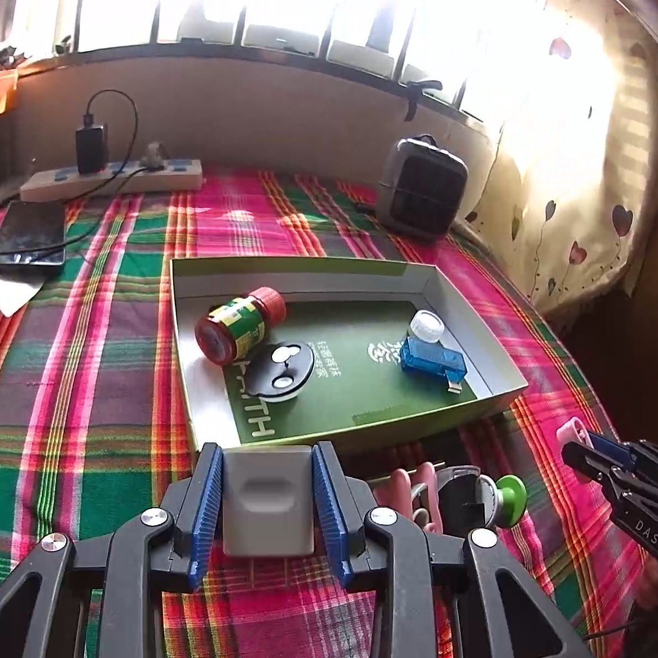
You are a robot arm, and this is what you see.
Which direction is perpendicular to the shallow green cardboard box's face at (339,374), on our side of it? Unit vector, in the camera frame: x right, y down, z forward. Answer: (0.30, -0.72, -0.63)
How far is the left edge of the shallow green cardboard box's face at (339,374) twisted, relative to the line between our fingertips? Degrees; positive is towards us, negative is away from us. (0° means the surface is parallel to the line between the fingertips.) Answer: 9
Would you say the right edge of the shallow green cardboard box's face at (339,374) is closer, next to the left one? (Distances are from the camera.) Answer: no
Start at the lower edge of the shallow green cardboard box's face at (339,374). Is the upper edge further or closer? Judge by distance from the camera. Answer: further
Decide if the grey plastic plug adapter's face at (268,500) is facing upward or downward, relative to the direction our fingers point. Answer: upward
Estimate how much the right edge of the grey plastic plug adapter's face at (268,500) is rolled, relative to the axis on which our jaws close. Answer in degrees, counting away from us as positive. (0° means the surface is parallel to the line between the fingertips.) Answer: -2
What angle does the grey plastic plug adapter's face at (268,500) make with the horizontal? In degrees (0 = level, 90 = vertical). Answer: 34 degrees
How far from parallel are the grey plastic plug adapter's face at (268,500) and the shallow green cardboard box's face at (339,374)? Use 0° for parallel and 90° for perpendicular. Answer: 34 degrees
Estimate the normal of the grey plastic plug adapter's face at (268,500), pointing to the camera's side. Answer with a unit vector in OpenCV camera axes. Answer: (0.17, -0.26, -0.95)
